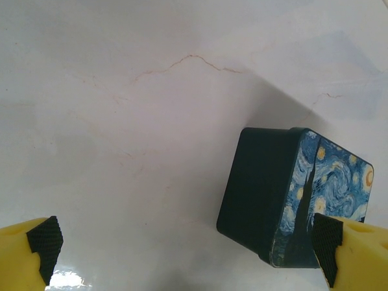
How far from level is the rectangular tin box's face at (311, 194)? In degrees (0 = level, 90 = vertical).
0°.
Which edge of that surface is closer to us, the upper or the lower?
The upper edge.
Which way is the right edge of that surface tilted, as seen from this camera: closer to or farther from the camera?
Farther from the camera.
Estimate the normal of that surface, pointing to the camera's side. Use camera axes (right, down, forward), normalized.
x=0.57, y=0.10, z=-0.81
